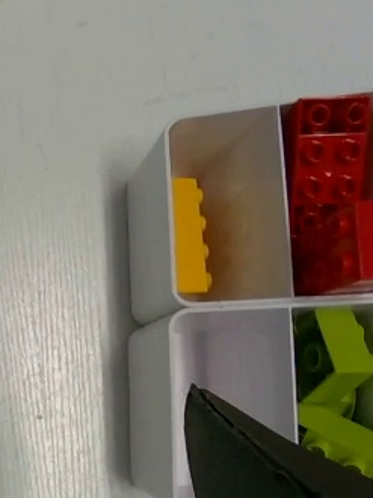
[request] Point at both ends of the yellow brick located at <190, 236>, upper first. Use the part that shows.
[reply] <185, 177> and <194, 294>
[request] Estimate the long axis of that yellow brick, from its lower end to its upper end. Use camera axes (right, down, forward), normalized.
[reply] x=-0.08, y=-0.97, z=0.24
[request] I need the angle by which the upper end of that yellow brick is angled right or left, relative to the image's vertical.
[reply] left by 4°
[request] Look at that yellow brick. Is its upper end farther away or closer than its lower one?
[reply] farther away
